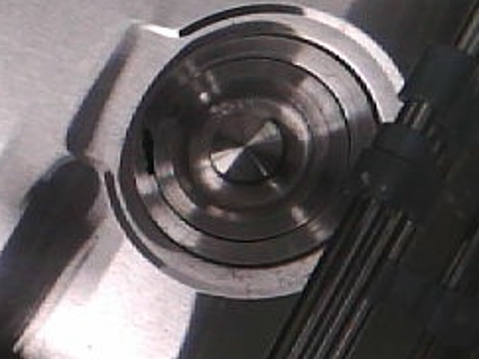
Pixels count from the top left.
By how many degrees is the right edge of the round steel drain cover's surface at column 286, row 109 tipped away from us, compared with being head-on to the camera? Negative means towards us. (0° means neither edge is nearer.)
-8
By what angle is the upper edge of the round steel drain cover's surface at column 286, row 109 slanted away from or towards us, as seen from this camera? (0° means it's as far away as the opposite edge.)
away by 13°
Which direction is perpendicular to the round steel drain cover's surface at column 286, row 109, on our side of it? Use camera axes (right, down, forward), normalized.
x=-0.17, y=-0.16, z=-0.97
